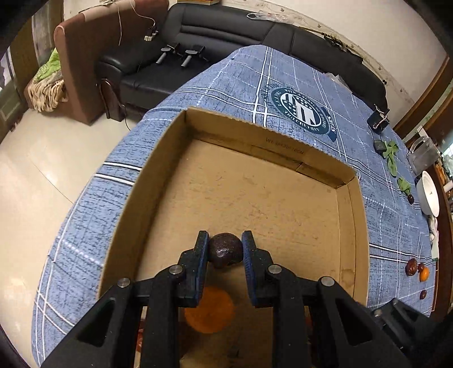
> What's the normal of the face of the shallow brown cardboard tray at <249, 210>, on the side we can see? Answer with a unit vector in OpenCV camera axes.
(0.24, -0.46, -0.86)
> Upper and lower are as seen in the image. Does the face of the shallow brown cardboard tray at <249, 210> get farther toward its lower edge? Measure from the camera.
No.
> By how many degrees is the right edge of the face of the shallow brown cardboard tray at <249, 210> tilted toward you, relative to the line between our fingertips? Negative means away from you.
-13
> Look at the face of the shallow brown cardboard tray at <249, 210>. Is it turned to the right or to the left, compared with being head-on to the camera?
Right.
